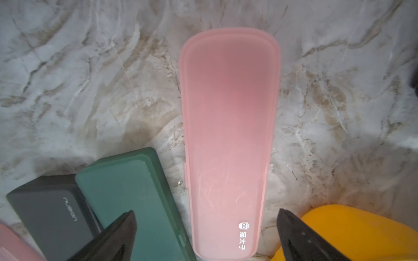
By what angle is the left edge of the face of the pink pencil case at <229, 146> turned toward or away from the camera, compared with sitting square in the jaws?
away by 2 deg
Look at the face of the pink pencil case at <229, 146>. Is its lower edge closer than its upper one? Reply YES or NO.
NO
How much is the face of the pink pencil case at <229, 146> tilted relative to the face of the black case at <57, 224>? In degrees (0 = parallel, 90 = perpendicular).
2 deg
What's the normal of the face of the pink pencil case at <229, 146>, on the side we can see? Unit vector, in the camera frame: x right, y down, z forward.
x=-0.03, y=0.30, z=-0.95
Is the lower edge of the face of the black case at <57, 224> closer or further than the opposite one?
further
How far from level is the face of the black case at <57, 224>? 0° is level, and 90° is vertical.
1 deg
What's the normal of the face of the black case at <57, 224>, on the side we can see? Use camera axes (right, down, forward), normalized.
x=0.01, y=0.31, z=-0.95
